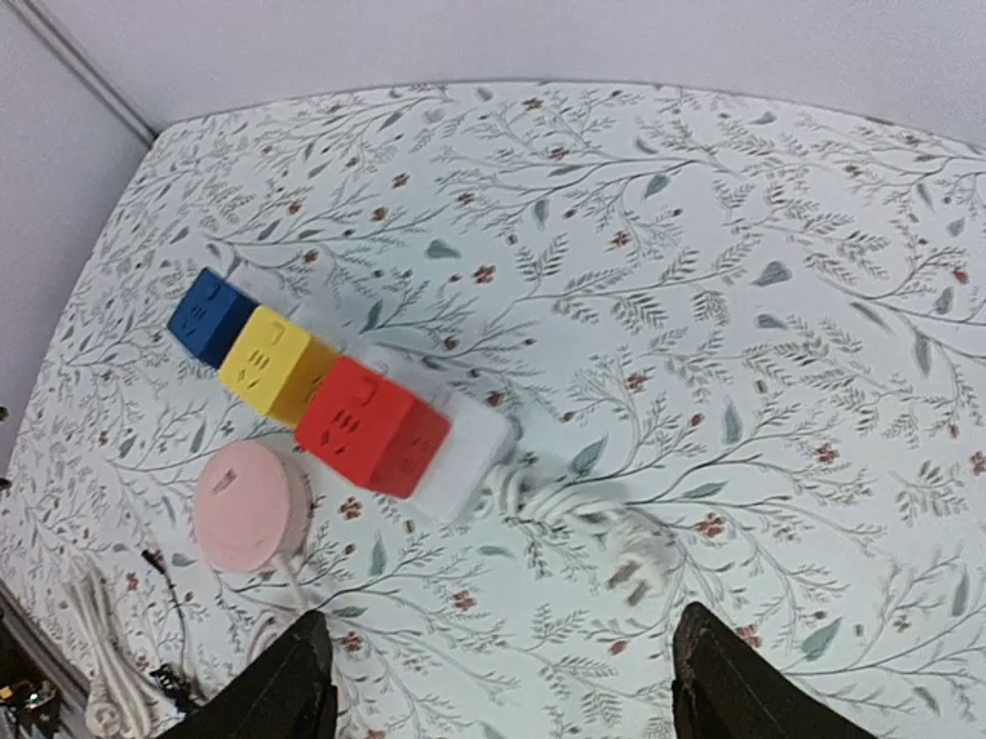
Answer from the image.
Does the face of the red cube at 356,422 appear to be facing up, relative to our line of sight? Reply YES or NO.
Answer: YES
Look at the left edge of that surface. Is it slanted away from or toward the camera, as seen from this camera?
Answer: Away.
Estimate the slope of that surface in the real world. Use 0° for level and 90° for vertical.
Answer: 3 degrees.
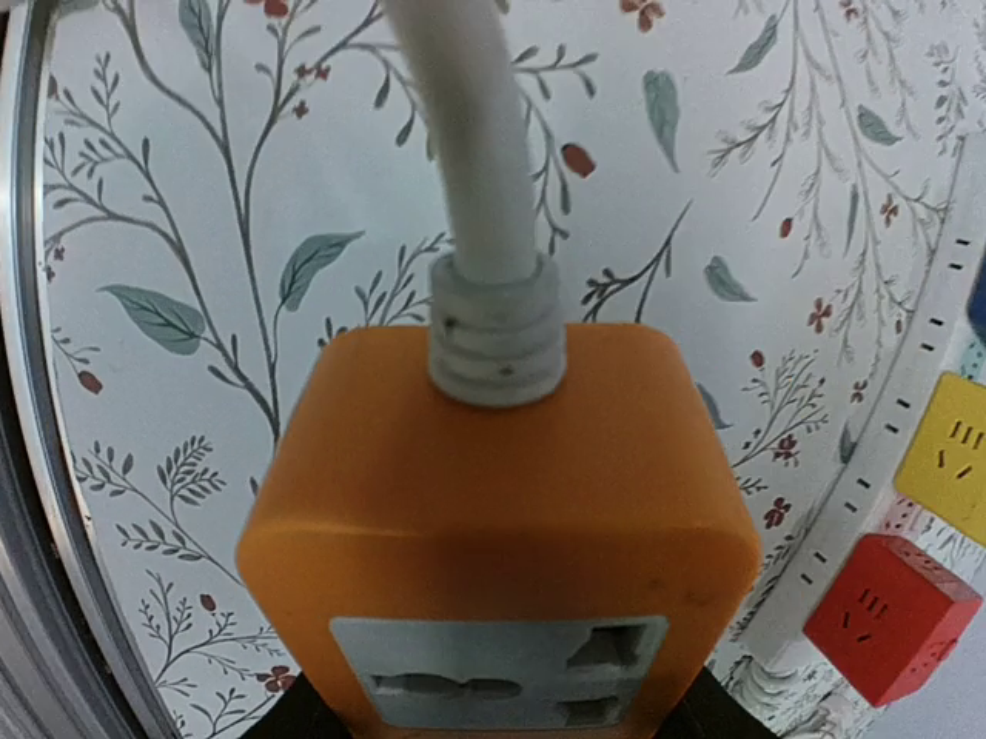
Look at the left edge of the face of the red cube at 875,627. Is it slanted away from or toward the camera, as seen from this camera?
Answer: Away.
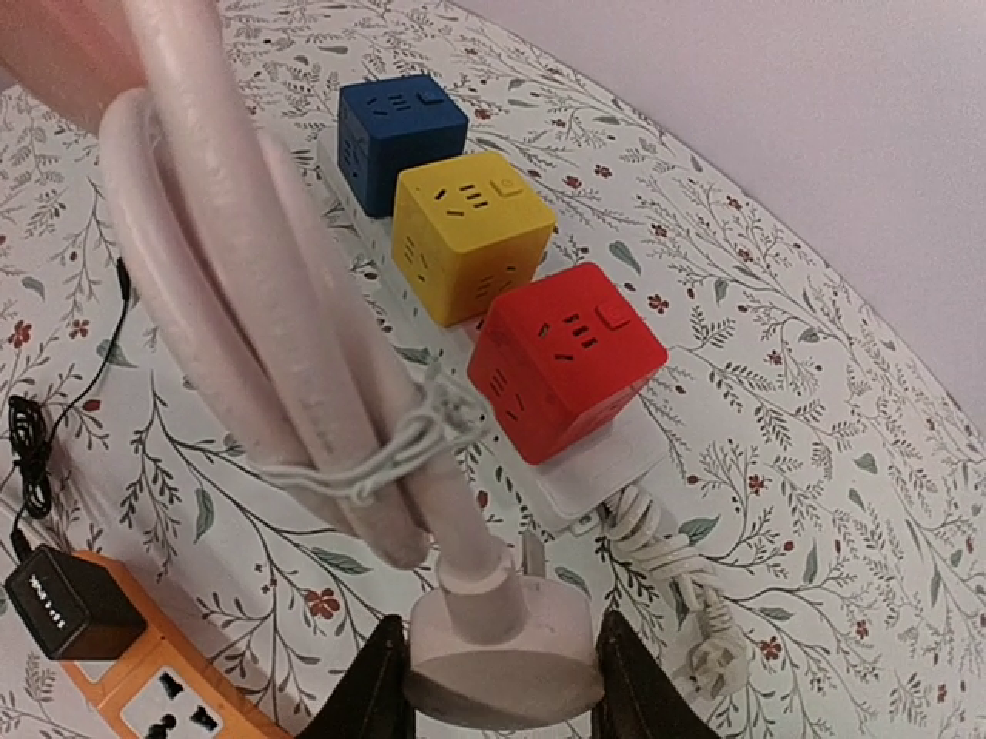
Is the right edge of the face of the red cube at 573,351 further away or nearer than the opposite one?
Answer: Further away.
